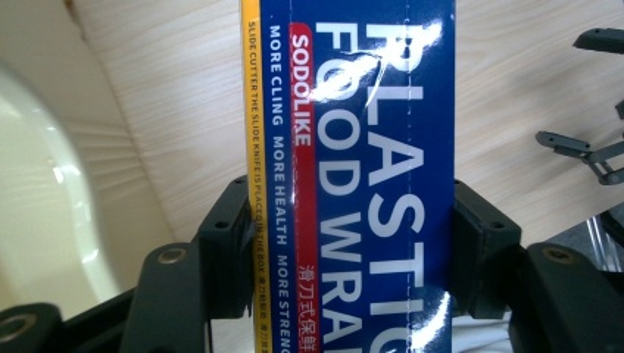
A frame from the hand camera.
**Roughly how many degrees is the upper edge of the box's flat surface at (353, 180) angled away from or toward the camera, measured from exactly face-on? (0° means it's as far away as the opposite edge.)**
toward by 5 degrees

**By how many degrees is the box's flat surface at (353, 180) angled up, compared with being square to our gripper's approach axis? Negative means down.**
13

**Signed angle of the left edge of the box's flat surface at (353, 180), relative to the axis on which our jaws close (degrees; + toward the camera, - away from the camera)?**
3

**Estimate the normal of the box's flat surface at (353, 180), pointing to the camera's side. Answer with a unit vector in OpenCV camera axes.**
[0.06, 0.07, -1.00]

